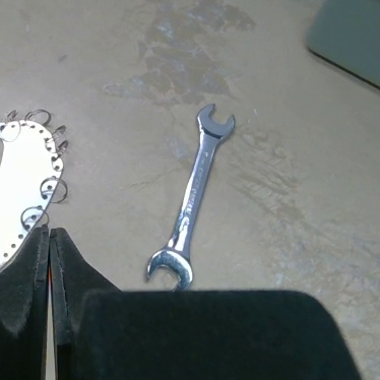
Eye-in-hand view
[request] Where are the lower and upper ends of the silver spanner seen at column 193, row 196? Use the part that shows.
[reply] column 165, row 286 and column 220, row 106
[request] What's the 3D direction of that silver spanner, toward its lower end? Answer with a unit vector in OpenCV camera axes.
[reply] (-0.27, 0.87, -0.40)
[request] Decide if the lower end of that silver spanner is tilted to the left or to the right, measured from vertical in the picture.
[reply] to the left
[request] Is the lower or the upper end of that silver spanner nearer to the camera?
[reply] the lower end
